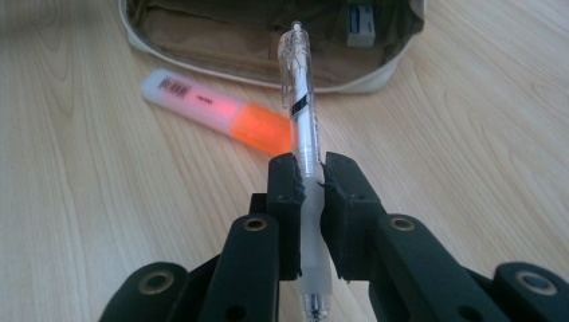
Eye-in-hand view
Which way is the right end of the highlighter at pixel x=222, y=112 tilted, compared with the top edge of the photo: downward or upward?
down
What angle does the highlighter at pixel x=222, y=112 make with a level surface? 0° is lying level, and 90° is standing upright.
1 degree
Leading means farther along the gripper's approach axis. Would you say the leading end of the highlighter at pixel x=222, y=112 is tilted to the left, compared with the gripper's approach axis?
yes
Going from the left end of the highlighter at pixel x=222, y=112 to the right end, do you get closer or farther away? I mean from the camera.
closer
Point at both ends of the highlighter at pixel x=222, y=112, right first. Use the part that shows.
x=293, y=141 and x=142, y=79
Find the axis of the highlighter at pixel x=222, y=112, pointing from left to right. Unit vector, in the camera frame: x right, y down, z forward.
x=0.87, y=0.39, z=-0.29
